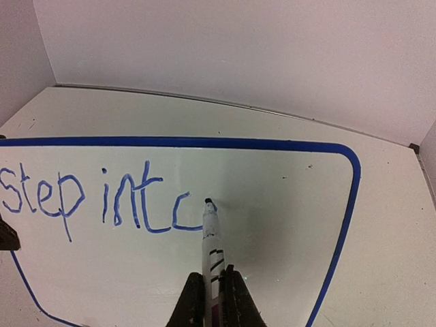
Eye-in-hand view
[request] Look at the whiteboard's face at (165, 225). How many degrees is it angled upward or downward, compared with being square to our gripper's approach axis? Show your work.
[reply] Normal (right, down, forward): [-0.02, 0.26, -0.96]
Fingers: [-0.02, -0.44, 0.90]
Result: 11 deg up
